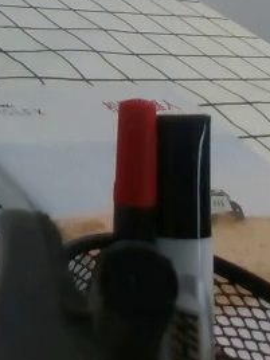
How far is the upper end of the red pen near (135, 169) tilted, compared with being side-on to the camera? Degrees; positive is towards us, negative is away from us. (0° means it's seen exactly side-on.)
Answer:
6
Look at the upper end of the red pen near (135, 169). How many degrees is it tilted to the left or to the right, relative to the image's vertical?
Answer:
0°
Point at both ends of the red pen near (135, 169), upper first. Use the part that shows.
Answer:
(136, 100) and (135, 239)
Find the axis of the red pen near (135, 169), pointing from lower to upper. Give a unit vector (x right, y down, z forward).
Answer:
x=0.02, y=-0.99, z=-0.11
